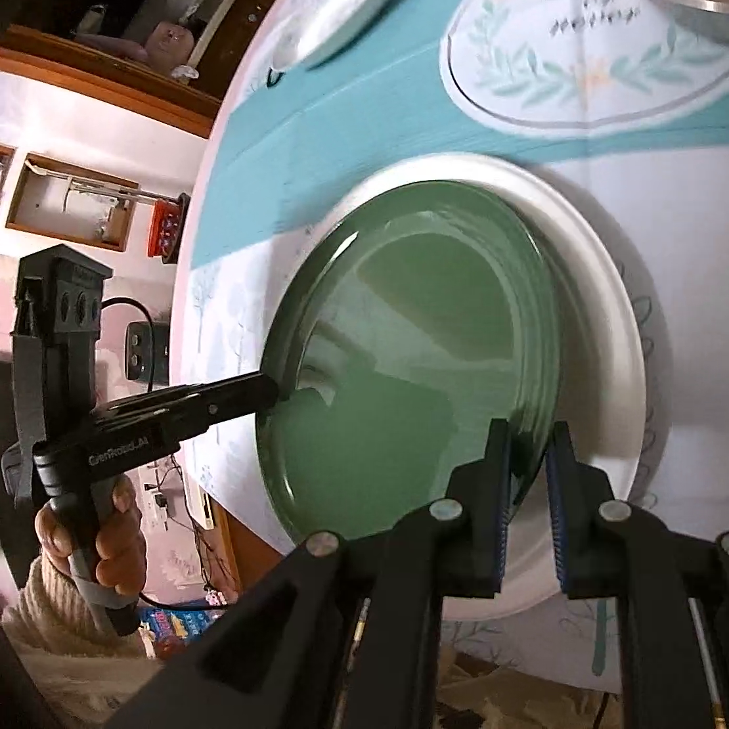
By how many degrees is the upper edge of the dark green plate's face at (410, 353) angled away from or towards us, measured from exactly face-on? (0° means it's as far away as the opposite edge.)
7 degrees away
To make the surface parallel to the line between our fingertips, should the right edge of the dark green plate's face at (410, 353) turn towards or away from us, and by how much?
turn it 25 degrees away from us
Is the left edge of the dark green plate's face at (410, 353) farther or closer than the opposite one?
farther
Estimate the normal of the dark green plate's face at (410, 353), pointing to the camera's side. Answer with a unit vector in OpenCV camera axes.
(-0.74, -0.07, -0.67)
